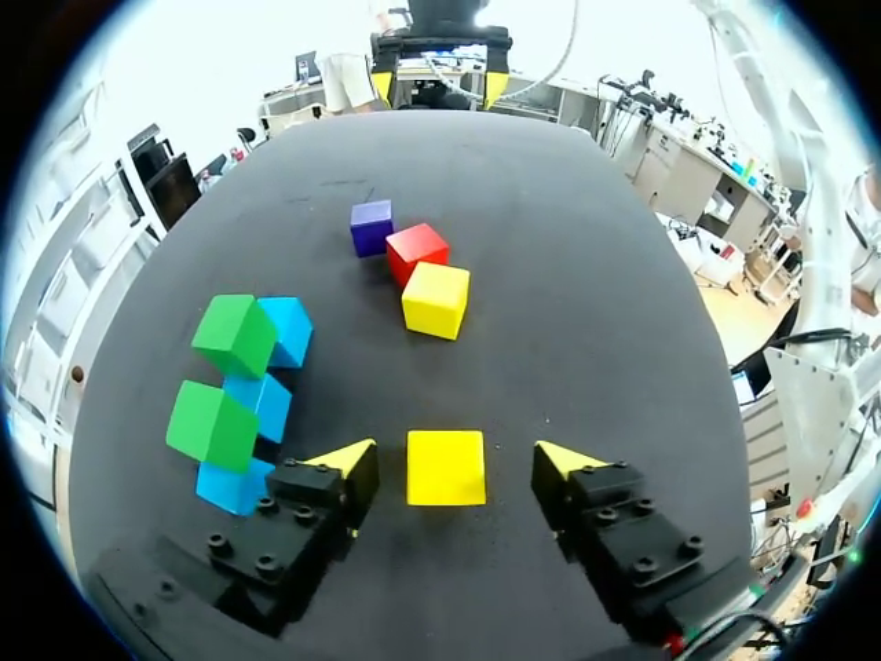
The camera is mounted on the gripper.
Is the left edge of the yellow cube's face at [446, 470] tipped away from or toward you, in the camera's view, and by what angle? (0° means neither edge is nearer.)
2 degrees toward me
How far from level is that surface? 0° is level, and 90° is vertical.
1 degree
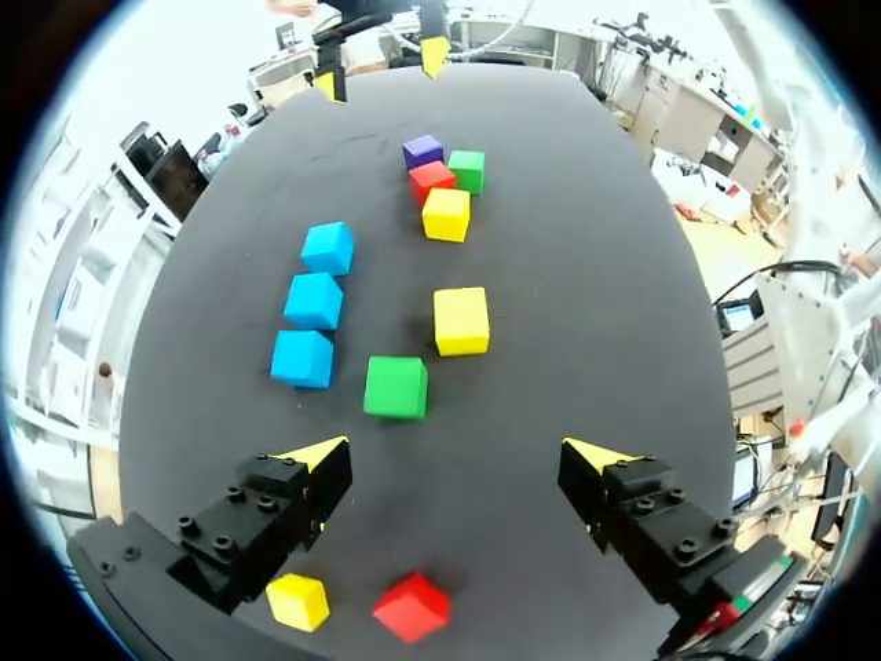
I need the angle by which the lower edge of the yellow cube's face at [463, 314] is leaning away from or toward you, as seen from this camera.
26 degrees toward me
